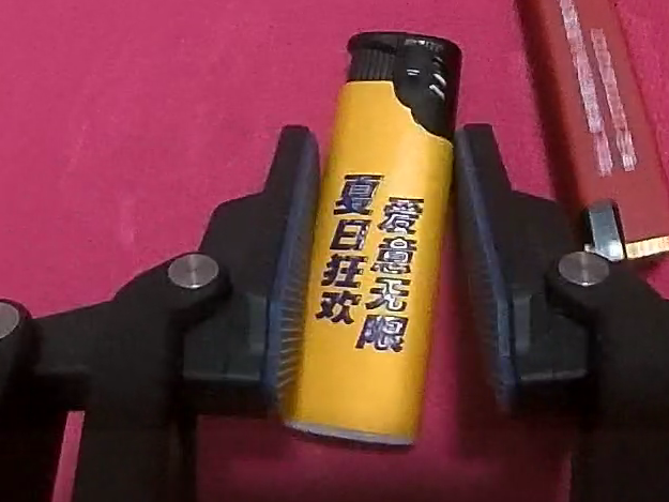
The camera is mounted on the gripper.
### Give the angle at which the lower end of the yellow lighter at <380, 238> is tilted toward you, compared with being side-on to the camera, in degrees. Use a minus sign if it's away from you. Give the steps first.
Ends: lower <349, 442>; upper <409, 32>
Axis, upper to lower (right, down, forward): [-0.16, 0.96, -0.21]
Result: 16

